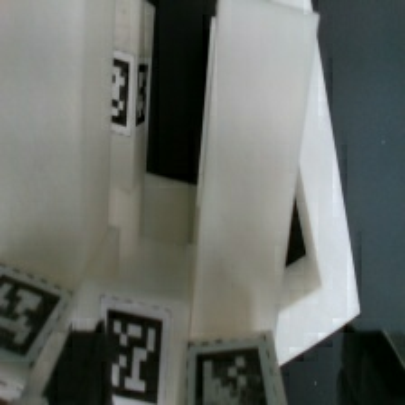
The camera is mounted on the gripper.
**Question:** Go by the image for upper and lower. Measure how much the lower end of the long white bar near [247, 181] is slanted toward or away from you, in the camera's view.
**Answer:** 14° away from me

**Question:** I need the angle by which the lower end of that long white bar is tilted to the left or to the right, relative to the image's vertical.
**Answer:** 7° to the left

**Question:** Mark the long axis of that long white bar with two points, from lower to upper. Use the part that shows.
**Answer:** [226, 354] and [269, 0]

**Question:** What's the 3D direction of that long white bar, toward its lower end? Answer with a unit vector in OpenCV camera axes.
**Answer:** (-0.16, 0.95, 0.28)

